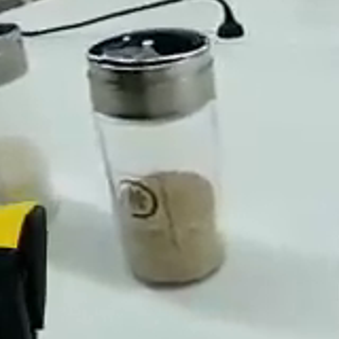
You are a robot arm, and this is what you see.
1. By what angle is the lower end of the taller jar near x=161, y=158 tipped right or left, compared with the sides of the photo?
Right by 5 deg
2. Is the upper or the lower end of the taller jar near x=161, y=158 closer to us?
Upper
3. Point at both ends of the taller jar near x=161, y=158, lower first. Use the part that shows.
x=173, y=284 and x=151, y=31
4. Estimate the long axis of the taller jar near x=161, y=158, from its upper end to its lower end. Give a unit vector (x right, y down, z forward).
(0.06, 0.85, 0.53)
